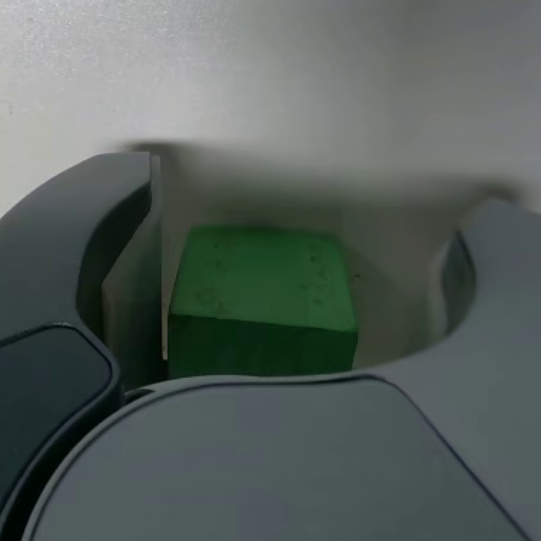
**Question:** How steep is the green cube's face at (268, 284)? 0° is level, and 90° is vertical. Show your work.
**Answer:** Normal (right, down, forward): (0.11, -0.83, -0.54)
Up: (0.00, 0.56, -0.83)
Result: 89 degrees

